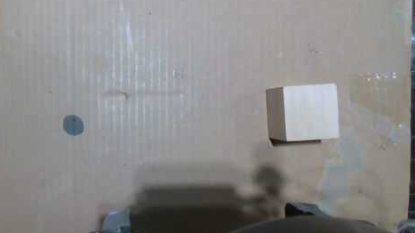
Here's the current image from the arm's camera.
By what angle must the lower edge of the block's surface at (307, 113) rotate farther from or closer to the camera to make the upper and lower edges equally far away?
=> 0 degrees
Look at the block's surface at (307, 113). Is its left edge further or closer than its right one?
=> Closer
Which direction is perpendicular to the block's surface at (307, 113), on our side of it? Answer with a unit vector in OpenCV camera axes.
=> (0.17, 0.01, -0.99)
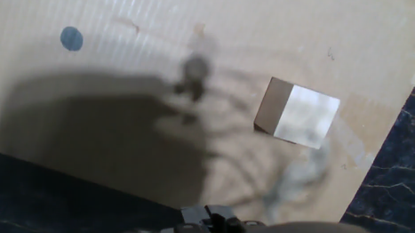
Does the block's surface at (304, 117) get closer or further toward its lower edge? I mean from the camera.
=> Further
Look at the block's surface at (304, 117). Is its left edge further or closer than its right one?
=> Closer
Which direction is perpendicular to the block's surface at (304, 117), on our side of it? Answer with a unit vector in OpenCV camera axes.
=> (0.25, 0.24, -0.94)
